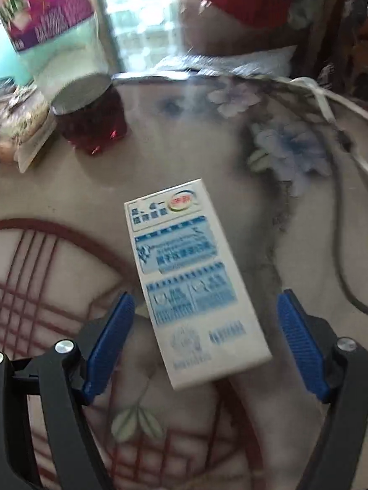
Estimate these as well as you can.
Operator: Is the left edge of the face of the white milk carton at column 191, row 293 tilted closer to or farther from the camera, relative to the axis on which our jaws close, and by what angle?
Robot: 4° farther from the camera.
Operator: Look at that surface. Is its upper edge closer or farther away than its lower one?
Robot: Farther away.
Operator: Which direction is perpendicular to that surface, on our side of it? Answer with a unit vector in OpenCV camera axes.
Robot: (-0.15, -0.35, -0.92)
